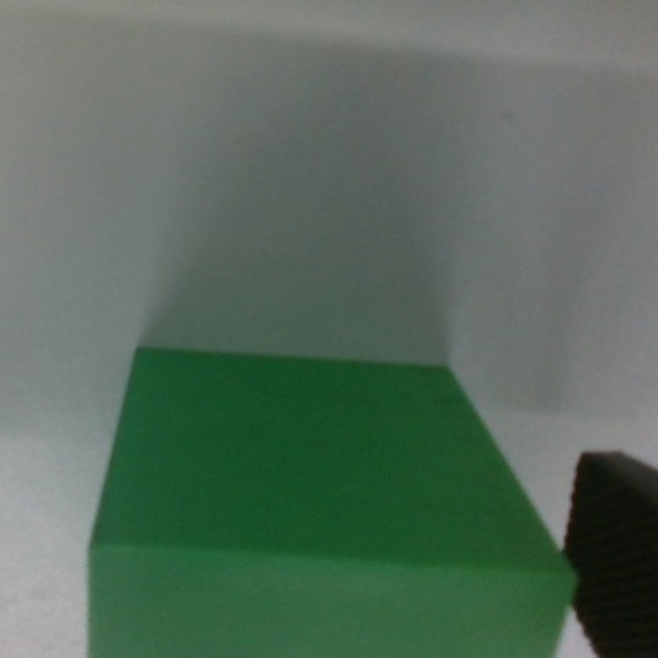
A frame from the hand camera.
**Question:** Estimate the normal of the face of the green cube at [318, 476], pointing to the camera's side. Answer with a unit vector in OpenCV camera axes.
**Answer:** [0.12, -0.92, -0.38]

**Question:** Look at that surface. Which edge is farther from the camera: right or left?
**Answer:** the right edge

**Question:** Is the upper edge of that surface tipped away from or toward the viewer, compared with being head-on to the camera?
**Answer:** away from the viewer

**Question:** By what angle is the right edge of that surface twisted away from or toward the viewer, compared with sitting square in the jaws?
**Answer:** away from the viewer by 6°

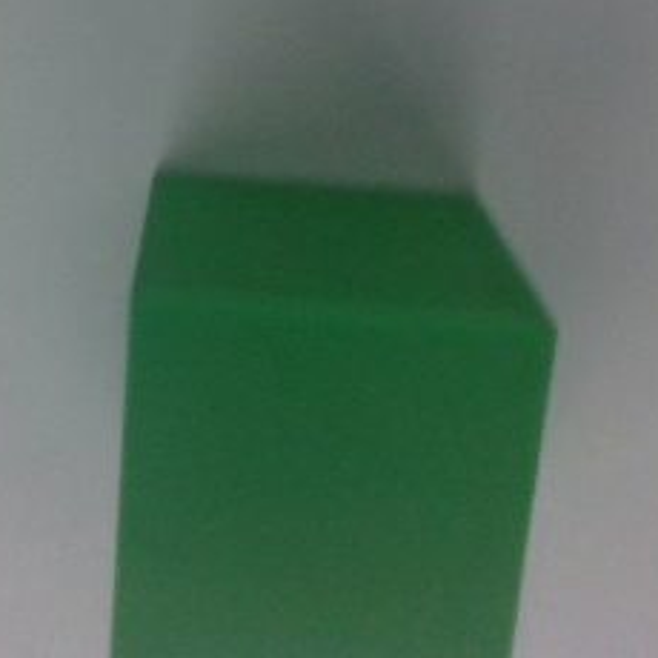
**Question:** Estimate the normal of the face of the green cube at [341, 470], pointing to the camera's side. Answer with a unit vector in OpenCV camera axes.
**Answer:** [0.06, 0.37, -0.93]

